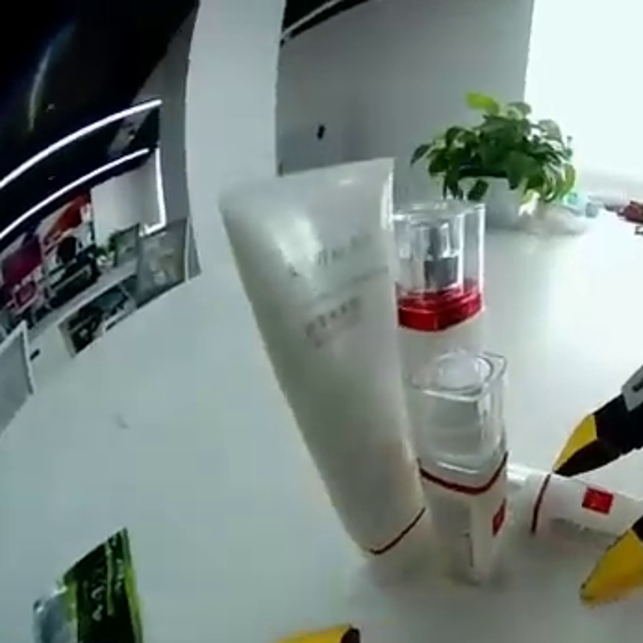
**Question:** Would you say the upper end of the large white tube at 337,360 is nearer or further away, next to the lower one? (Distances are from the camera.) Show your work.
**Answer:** Ends: upper 311,168; lower 393,548
Axis, lower to upper (right, down, forward): (-0.22, -0.92, -0.32)
Result: Nearer.

